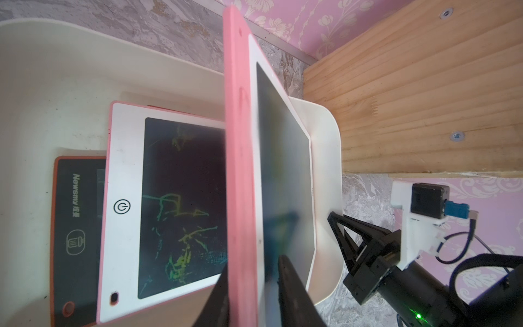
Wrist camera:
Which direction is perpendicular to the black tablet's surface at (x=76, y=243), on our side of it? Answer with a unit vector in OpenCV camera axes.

x=0.50, y=-0.06, z=-0.86

